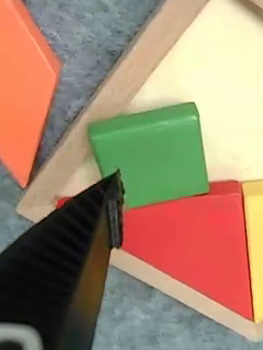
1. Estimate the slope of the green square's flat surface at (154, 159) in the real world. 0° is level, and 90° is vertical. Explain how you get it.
Normal (right, down, forward): (0.00, 0.62, -0.79)
Up: (-0.08, 0.57, -0.82)
Result: 6°
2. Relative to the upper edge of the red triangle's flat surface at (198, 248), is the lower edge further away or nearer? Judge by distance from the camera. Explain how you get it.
Normal (right, down, forward): (-0.10, 0.58, -0.81)
Result: further away
